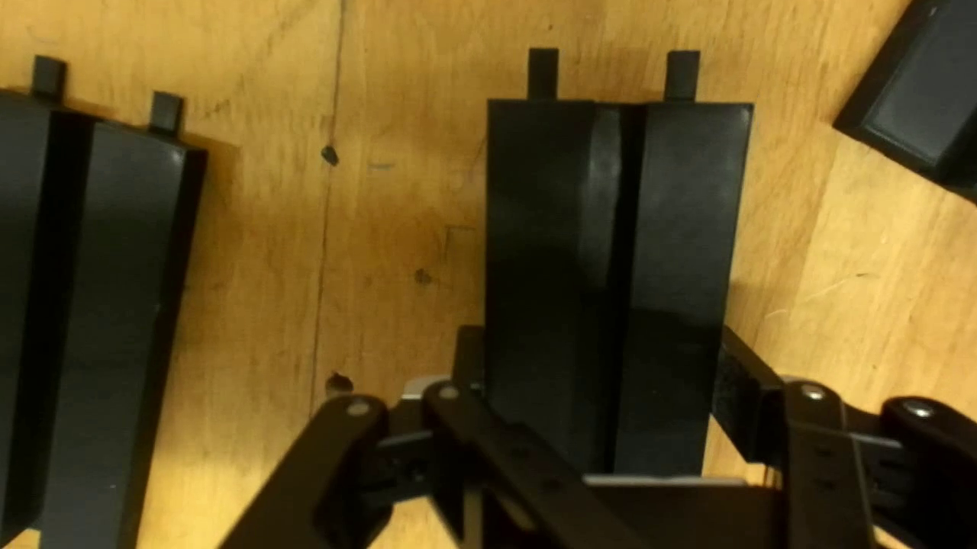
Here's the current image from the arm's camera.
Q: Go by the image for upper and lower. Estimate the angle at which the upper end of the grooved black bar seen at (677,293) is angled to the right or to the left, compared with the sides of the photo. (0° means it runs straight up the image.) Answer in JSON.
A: {"direction": "right", "degrees": 7}
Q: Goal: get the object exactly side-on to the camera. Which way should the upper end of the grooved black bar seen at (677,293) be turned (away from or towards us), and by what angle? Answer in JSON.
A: {"turn": "away", "degrees": 21}
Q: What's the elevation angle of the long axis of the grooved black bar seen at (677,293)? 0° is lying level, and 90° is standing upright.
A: 6 degrees
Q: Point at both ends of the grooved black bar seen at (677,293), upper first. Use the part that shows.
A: (700,103) and (653,481)
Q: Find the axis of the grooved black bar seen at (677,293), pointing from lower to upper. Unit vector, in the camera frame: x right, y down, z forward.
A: (0.01, -0.95, -0.32)
